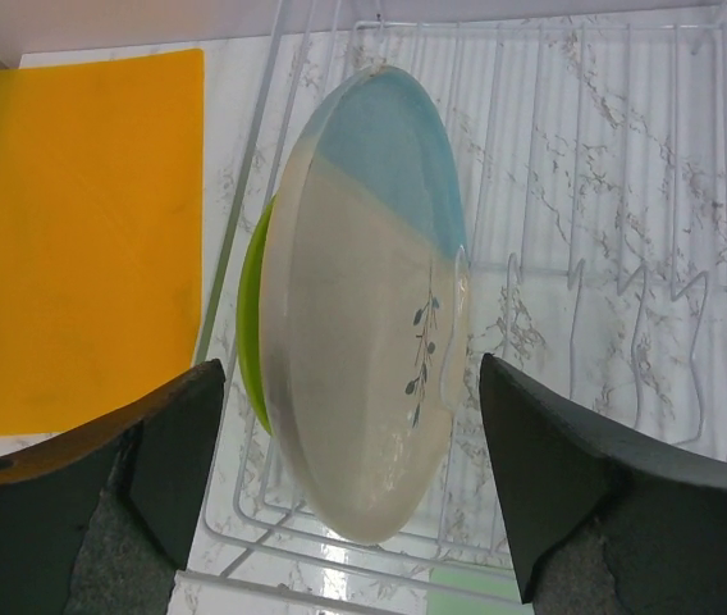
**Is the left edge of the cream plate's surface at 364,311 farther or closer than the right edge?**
Closer.

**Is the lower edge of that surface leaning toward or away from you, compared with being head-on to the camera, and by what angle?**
Away by 7 degrees.

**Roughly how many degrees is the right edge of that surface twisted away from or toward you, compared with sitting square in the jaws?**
Away by 64 degrees.

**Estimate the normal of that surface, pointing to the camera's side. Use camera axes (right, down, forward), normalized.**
[0.90, 0.04, -0.42]

